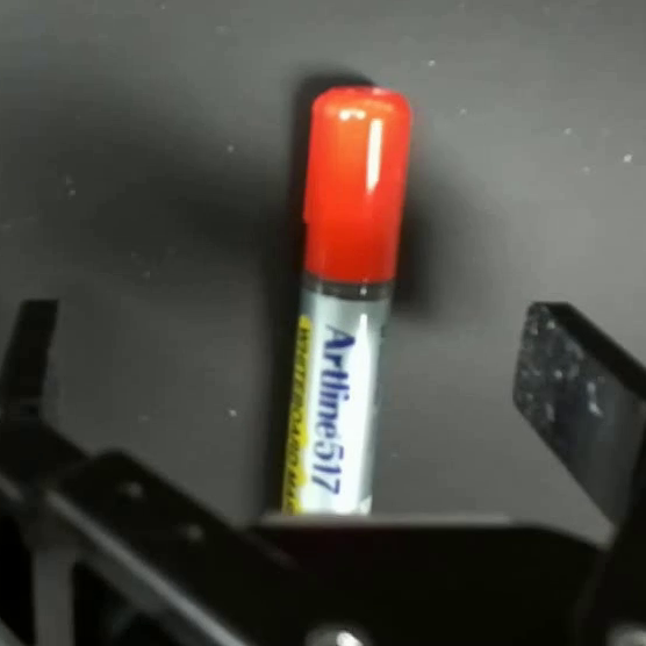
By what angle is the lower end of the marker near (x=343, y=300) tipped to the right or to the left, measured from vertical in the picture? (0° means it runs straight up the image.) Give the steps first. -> Ends: lower (x=322, y=519); upper (x=364, y=87)
Result: to the left by 6°
